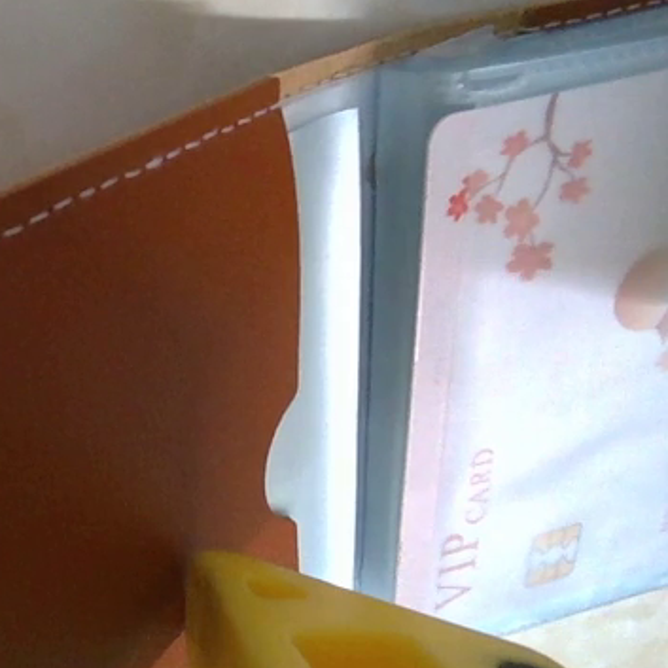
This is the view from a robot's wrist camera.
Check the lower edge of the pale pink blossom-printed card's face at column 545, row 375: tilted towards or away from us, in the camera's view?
Away from us
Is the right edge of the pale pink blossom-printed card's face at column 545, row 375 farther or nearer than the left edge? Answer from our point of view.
Farther
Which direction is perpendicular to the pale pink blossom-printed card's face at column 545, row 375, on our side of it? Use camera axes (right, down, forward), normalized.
x=0.54, y=0.41, z=-0.74
